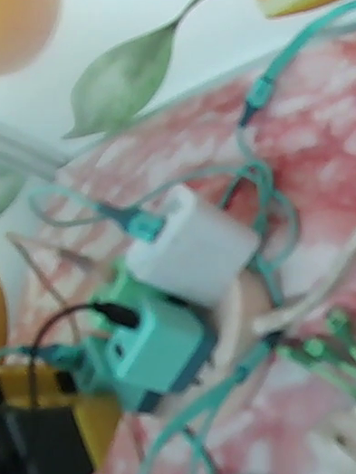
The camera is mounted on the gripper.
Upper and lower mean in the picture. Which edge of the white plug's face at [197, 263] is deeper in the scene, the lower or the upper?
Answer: Lower.
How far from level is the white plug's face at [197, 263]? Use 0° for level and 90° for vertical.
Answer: 88°.
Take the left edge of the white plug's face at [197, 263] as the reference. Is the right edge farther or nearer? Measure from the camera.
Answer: Farther.
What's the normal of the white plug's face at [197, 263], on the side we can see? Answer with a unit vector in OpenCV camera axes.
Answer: [0.30, 0.46, -0.84]
